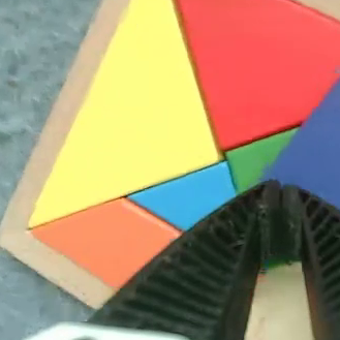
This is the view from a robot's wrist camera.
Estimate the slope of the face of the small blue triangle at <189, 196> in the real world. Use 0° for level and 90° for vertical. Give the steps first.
Normal (right, down, forward): x=-0.44, y=0.09, z=-0.89
Up: x=-0.46, y=0.06, z=-0.89
Result: 2°

